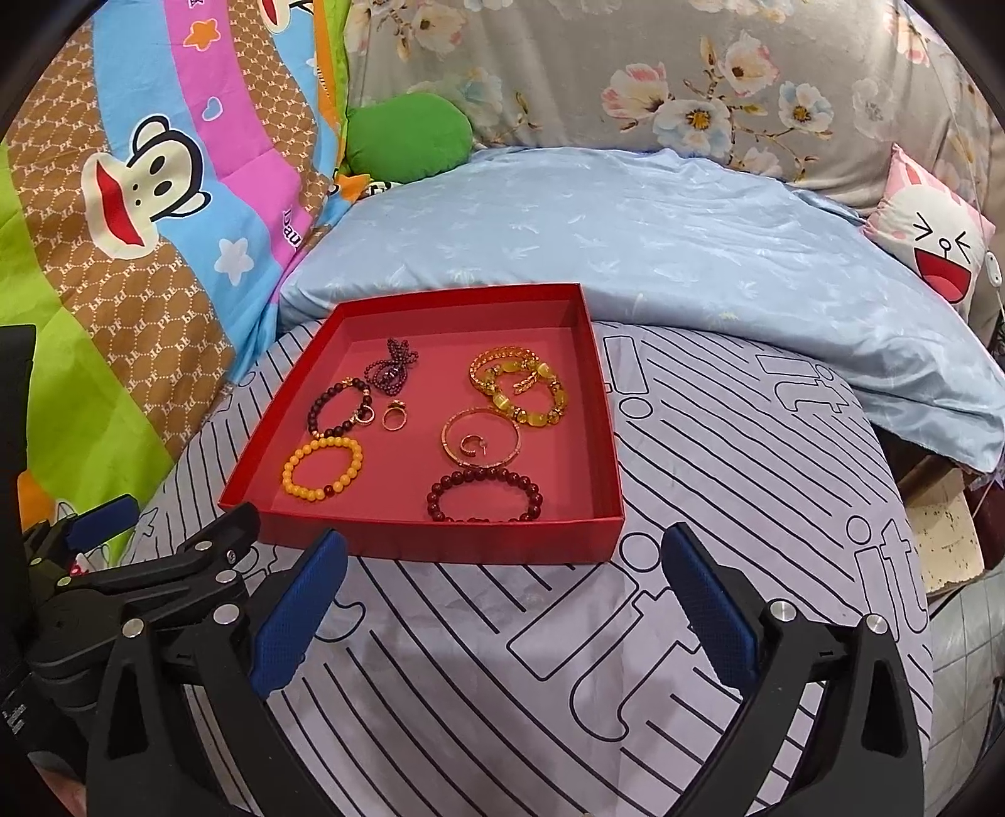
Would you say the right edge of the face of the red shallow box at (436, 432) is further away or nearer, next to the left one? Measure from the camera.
Nearer

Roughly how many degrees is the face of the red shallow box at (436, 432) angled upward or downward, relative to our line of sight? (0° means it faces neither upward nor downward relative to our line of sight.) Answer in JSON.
{"direction": "up", "degrees": 43}

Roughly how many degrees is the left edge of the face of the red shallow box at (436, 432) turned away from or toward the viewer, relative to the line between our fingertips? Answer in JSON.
{"direction": "away", "degrees": 5}

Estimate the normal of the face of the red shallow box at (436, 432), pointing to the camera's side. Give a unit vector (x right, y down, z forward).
x=-0.09, y=-0.71, z=-0.70

